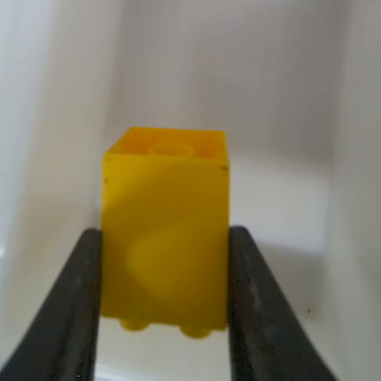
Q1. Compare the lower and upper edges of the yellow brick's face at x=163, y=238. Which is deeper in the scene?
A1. lower

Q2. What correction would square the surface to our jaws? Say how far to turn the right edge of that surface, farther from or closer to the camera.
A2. turn it farther from the camera by 6 deg

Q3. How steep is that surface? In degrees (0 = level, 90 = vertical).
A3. 3 deg

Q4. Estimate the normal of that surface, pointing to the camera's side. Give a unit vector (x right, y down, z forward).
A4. x=-0.04, y=0.26, z=-0.96

